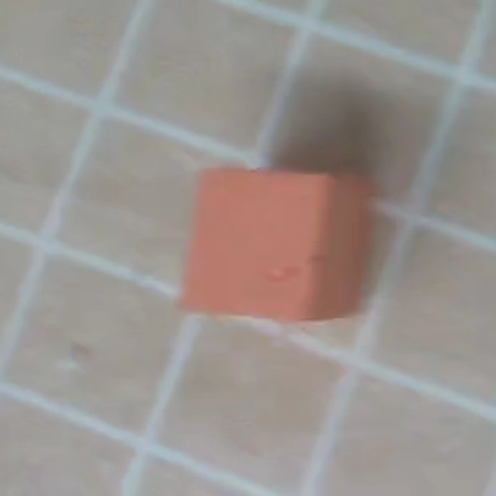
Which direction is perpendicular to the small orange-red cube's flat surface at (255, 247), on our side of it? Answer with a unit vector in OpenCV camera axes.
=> (-0.42, 0.05, -0.91)
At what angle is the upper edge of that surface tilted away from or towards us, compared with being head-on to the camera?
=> Towards by 3 deg
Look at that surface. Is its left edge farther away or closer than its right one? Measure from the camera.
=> Farther away
